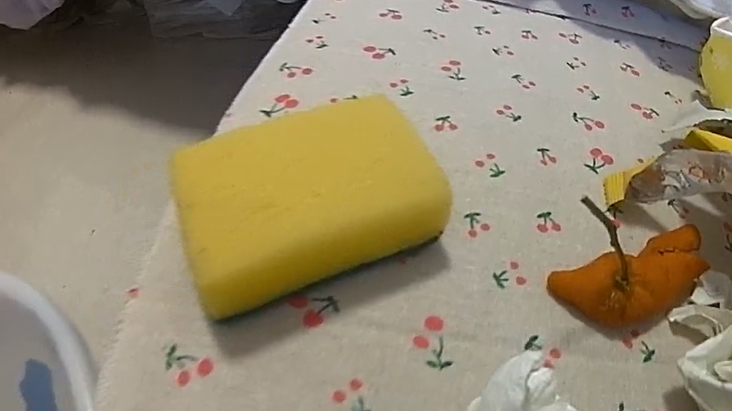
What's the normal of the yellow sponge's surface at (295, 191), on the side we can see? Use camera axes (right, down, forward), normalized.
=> (0.06, -0.62, -0.78)
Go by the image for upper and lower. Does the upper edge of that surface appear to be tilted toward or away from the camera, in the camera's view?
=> Away.
